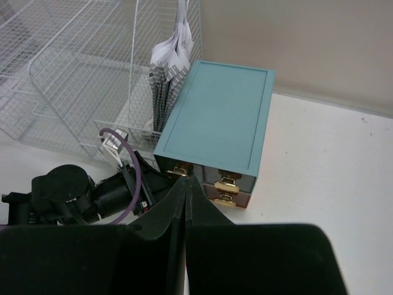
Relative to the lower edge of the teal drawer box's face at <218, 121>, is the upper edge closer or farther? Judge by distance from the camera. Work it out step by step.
Normal (right, down, forward): x=-0.07, y=-0.54, z=-0.84
Result: Farther.
